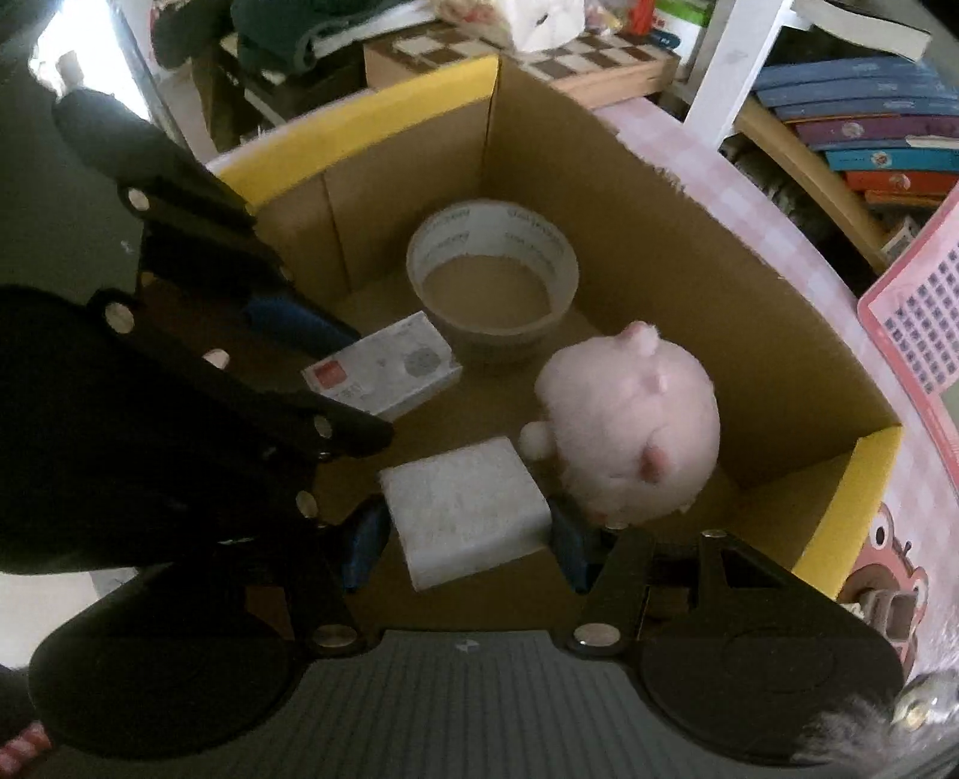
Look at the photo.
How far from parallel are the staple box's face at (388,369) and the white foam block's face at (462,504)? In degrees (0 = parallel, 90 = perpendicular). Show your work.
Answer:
Normal (right, down, forward): [0.22, -0.38, -0.90]
Other normal: [-0.01, -0.73, -0.69]
Result: 27 degrees
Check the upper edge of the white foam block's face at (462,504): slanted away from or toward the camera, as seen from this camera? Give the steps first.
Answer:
Normal (right, down, forward): [-0.01, -0.73, -0.69]
Result: away
